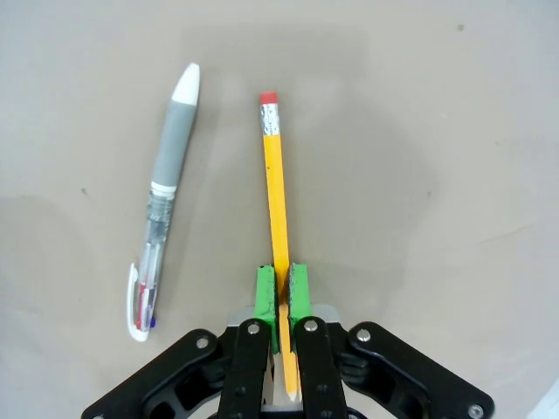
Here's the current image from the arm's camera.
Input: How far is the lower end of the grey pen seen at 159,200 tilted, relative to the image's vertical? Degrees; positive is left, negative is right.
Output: 12
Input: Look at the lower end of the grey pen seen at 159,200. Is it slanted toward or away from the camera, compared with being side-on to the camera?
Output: away from the camera
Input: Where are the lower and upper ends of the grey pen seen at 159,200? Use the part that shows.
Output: 138,340 and 197,64
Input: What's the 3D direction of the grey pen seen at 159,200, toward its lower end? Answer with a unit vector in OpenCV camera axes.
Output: (-0.33, 0.89, 0.31)
